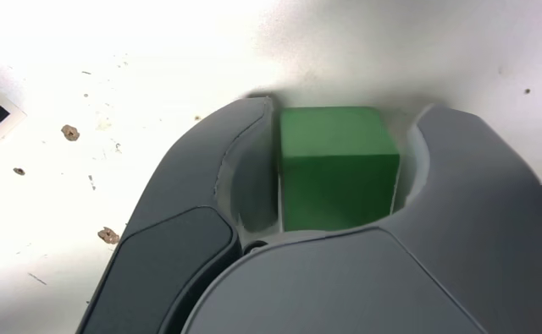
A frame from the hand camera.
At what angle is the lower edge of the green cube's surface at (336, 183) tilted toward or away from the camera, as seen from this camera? away from the camera by 32°
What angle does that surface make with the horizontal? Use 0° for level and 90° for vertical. 6°
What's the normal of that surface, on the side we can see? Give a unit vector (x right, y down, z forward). x=-0.06, y=0.49, z=-0.87
